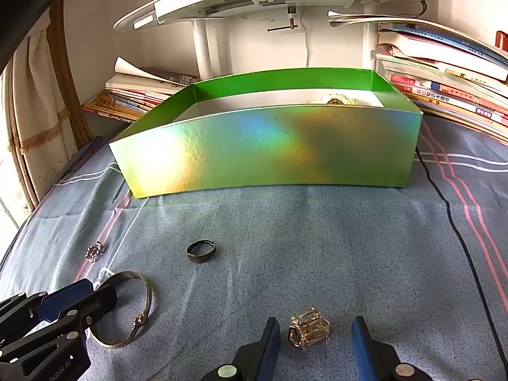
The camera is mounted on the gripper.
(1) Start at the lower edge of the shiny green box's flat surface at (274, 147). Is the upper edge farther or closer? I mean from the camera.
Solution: Closer
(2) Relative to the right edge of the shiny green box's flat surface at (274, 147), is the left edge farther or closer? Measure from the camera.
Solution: Farther
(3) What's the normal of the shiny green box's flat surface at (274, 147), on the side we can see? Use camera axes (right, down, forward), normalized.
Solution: [-0.18, 0.62, -0.76]
